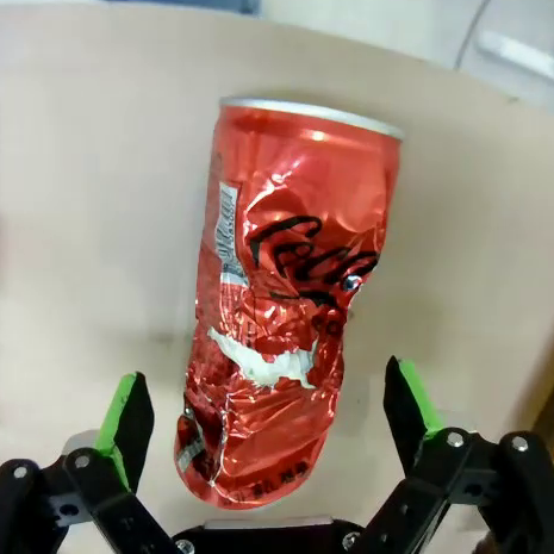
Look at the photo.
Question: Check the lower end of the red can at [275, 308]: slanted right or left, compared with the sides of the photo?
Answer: left

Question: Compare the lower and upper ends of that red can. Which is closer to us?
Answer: upper

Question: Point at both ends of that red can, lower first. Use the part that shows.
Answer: [236, 511] and [310, 105]

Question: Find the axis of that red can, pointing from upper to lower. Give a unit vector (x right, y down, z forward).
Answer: x=-0.17, y=0.95, z=0.27

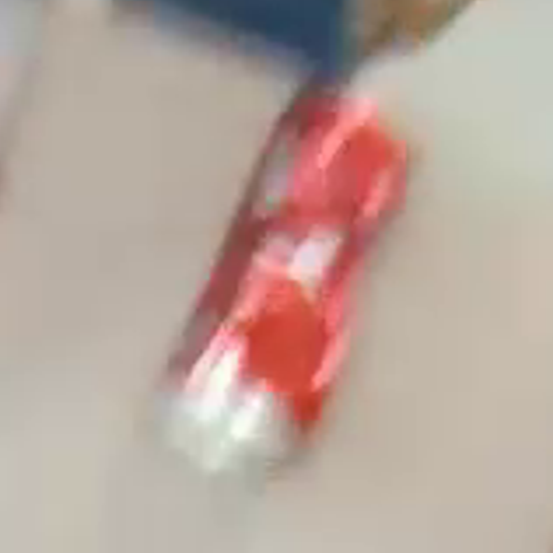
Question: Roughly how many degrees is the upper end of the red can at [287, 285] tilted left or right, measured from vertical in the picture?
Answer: right by 22 deg

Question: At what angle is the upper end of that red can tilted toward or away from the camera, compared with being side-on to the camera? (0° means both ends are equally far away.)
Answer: away by 21 deg

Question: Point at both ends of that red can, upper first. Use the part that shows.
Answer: [361, 100] and [210, 470]

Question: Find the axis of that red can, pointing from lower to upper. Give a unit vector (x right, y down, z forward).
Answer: x=0.36, y=-0.86, z=0.35

